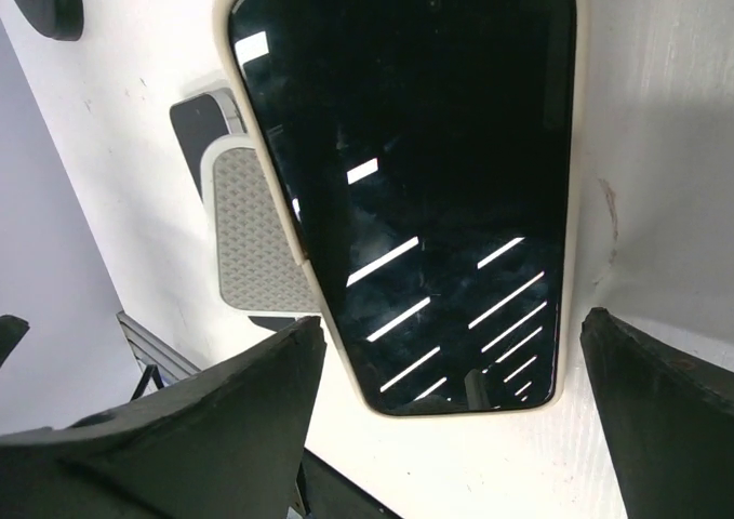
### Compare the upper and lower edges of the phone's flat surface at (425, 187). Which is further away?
lower

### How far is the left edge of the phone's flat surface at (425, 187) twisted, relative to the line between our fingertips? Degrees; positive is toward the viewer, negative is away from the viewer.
6

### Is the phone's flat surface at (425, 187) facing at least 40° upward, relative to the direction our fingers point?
no

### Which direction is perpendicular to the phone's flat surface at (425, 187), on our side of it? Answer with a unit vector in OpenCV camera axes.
(-0.06, 0.54, -0.84)

